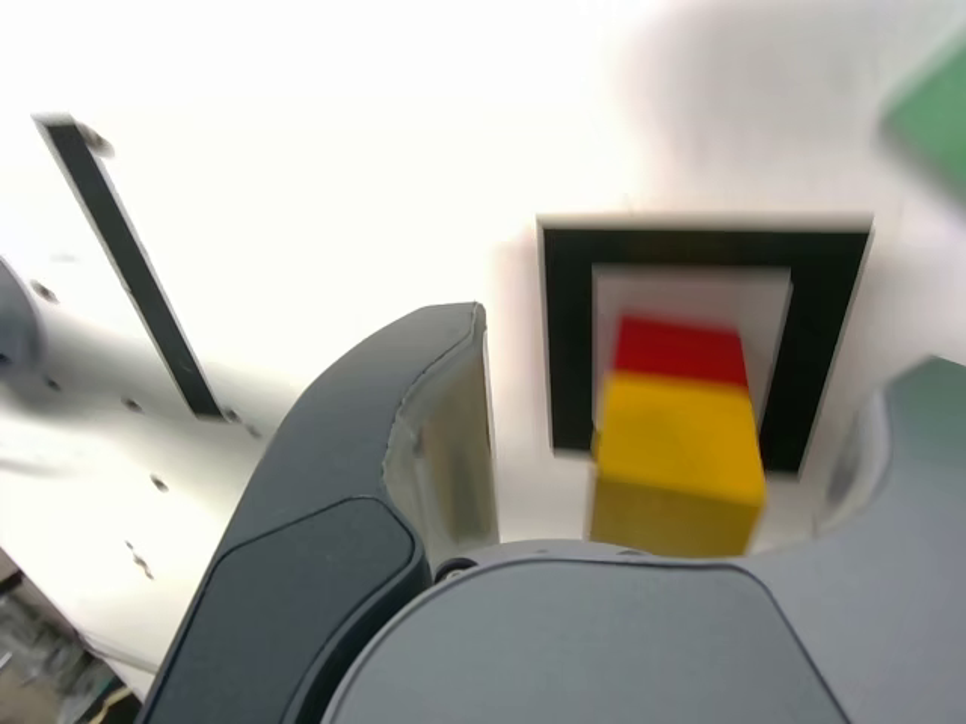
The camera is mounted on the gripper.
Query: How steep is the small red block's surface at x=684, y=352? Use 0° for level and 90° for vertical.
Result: 86 degrees
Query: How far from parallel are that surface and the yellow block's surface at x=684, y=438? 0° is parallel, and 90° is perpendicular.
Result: 1 degree
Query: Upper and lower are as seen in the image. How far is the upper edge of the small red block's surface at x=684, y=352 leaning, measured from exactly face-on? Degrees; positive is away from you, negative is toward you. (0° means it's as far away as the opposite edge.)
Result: 60
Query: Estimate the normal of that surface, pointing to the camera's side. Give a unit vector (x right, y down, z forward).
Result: [-0.01, -0.84, -0.54]
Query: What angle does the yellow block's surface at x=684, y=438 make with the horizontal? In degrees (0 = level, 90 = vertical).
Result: 86 degrees
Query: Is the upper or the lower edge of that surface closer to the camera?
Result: the lower edge
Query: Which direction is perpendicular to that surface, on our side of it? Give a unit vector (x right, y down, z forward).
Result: [-0.01, -0.84, -0.55]
